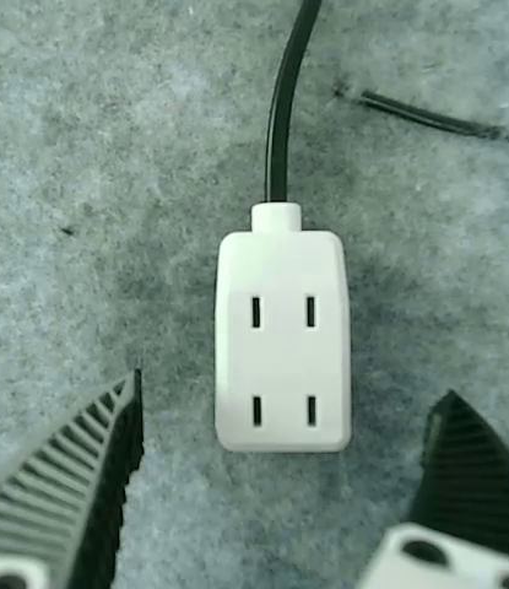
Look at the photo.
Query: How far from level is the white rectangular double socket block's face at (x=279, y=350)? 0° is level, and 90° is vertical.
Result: 7°
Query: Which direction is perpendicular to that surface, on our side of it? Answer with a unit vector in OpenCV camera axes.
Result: x=-0.01, y=-0.11, z=-0.99
